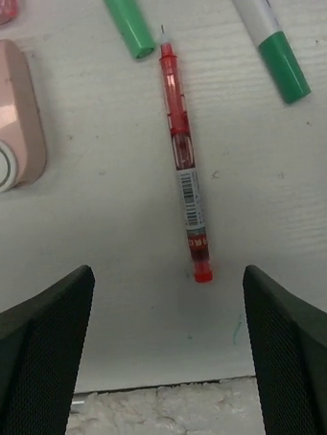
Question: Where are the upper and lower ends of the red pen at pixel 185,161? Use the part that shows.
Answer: 163,27 and 205,282

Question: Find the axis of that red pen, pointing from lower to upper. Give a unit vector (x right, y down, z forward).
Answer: x=-0.17, y=-0.98, z=-0.13

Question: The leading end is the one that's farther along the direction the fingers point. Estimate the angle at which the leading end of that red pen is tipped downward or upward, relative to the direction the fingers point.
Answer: 52 deg upward.

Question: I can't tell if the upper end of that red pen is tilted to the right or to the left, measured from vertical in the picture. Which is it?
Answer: To the left.

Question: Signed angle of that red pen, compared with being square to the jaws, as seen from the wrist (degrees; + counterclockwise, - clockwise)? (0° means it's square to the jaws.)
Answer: 12

